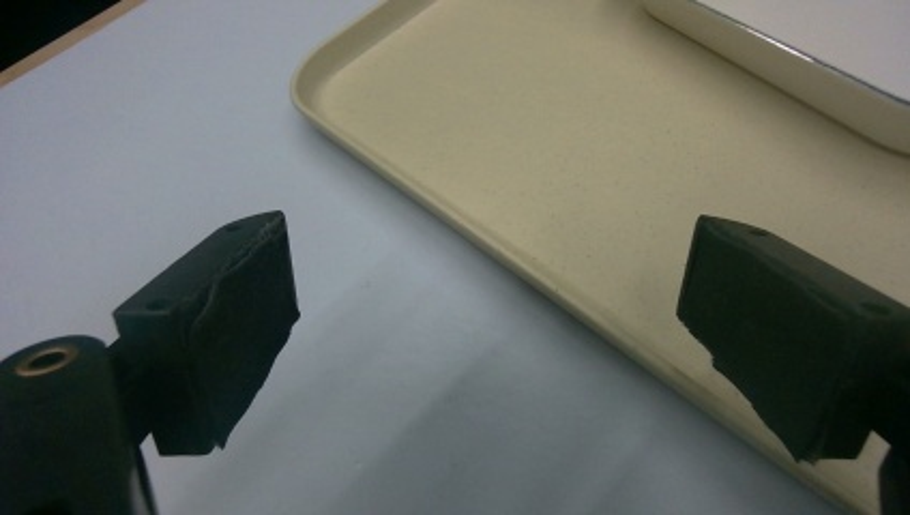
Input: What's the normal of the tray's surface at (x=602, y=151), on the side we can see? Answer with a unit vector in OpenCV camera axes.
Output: [-0.19, -0.49, -0.85]
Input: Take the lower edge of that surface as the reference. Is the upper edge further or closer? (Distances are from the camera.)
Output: further
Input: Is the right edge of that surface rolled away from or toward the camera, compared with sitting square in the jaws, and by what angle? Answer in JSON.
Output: {"direction": "toward", "degrees": 11}
